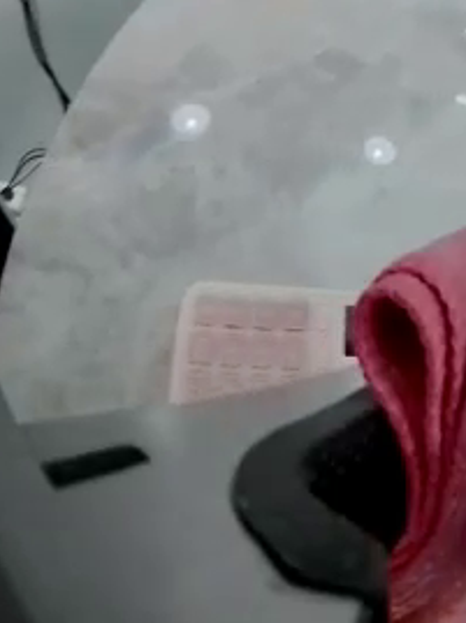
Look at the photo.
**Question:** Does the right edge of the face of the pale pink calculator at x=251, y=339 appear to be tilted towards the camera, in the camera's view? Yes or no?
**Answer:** yes

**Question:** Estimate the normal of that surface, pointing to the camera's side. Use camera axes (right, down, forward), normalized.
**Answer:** x=-0.20, y=-0.18, z=-0.96

